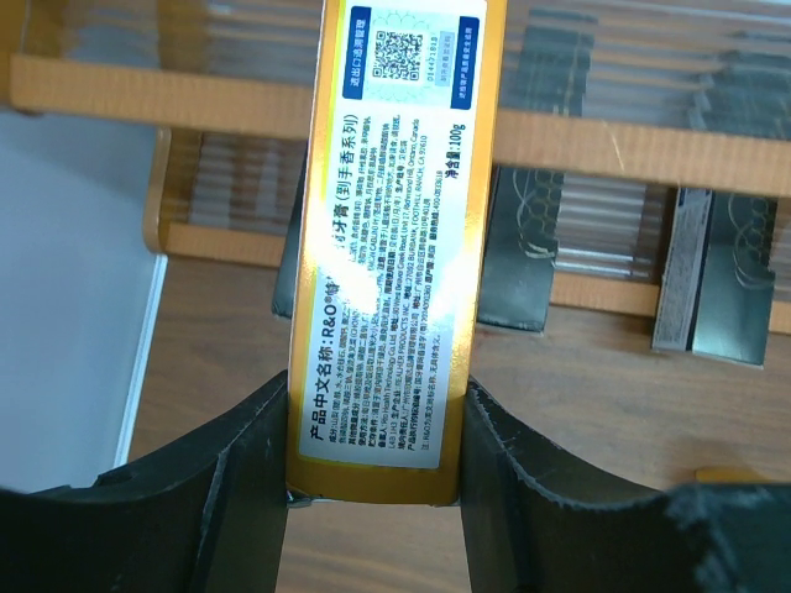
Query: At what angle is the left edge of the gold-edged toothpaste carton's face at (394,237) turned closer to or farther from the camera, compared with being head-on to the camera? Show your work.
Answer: Normal (right, down, forward): (-0.04, -0.01, -1.00)
Result: Farther from the camera by 2 deg
